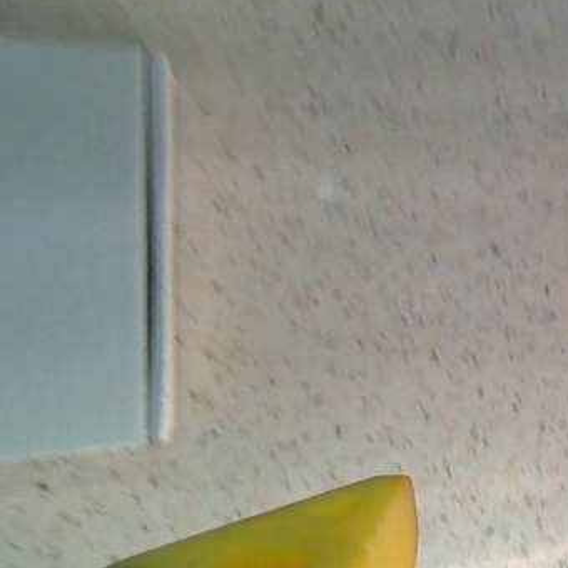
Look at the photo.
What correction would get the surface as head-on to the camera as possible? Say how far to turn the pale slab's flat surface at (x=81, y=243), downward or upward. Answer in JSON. {"turn": "down", "degrees": 4}
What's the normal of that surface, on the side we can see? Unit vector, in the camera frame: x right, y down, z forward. [-0.02, -0.01, -1.00]
